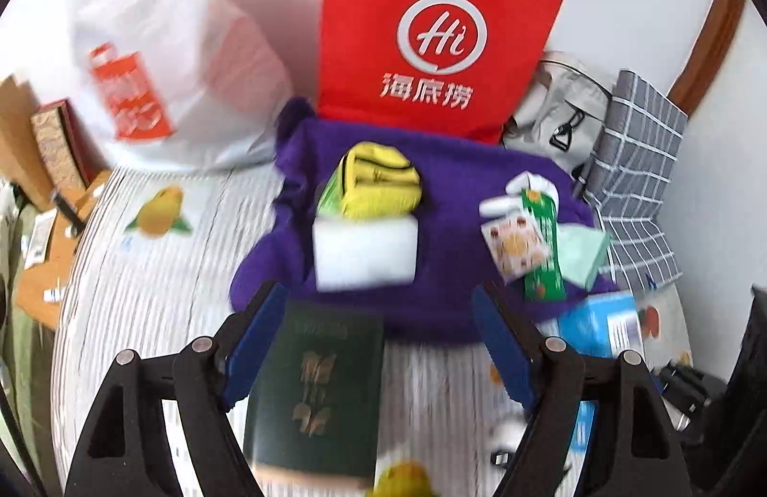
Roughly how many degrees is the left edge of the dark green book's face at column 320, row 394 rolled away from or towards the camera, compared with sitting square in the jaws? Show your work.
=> Normal (right, down, forward): [0.18, -0.45, -0.87]
Line between the fingertips: [1.00, 0.00, 0.03]
Result: towards by 9 degrees
